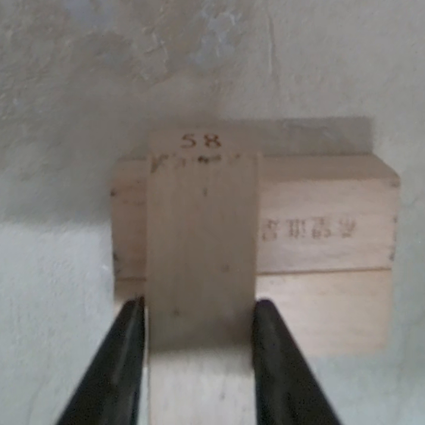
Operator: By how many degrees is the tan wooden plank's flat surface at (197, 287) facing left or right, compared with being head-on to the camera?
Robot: Right by 4 degrees
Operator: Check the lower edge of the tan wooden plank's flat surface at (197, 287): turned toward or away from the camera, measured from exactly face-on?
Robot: Away
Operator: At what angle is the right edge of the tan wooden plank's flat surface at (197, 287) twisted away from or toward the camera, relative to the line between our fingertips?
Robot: Away by 3 degrees
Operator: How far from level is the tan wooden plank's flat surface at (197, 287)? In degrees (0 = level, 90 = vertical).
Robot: 4 degrees
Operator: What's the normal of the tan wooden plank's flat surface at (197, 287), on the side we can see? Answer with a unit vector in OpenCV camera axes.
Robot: (0.09, 0.43, -0.90)
